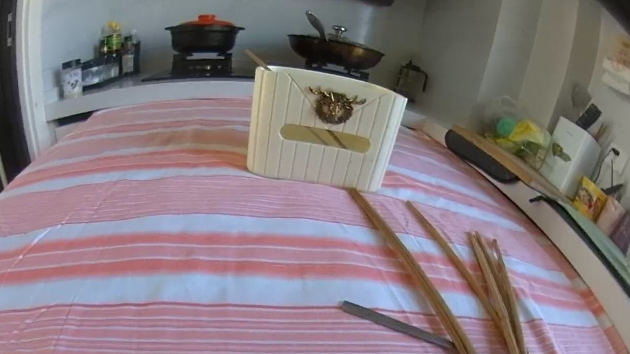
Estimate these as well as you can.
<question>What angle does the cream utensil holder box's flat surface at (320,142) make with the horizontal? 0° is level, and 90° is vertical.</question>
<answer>90 degrees</answer>
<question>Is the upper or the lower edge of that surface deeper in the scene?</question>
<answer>Lower</answer>
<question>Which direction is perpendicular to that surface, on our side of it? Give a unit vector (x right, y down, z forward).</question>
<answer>(0.06, 0.40, -0.91)</answer>
